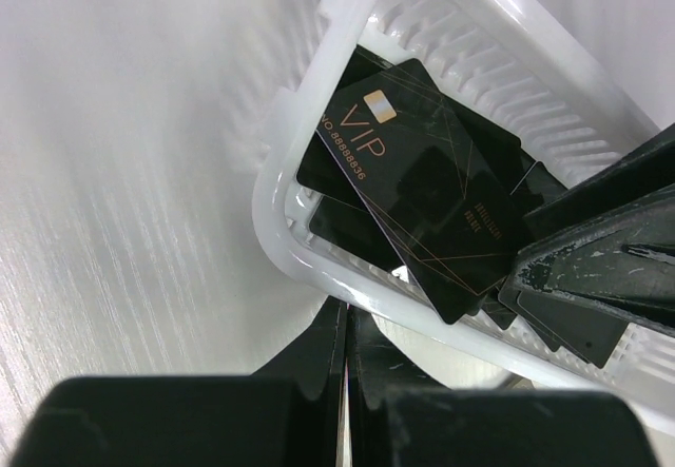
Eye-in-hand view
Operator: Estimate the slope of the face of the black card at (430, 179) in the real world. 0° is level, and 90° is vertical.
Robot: 18°.
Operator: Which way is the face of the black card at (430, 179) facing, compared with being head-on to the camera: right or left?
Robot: Right.
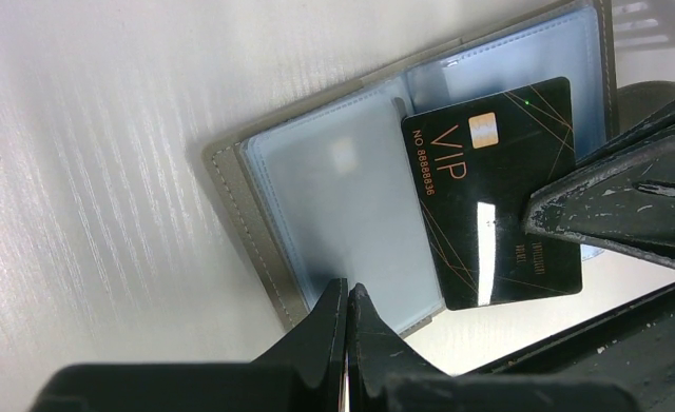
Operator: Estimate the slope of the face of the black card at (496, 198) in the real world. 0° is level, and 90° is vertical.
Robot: 34°.
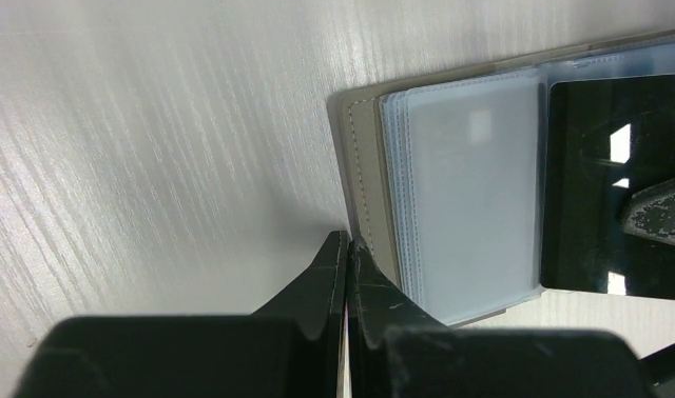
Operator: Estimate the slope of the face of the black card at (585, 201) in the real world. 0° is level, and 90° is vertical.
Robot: 47°.
